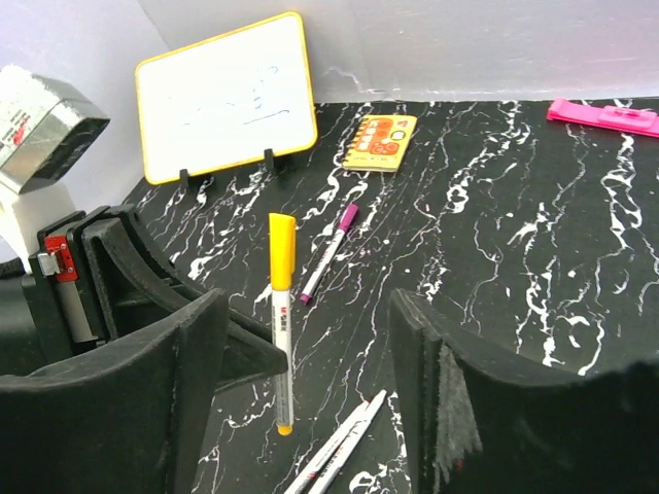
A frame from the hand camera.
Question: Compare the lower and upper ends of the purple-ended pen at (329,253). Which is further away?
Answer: Upper.

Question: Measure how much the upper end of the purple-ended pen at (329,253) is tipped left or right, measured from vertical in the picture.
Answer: 29° right.

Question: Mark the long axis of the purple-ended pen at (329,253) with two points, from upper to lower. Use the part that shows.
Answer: (356,205) and (302,302)

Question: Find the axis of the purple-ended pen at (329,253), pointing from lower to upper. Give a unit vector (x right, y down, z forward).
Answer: x=0.44, y=-0.79, z=0.42

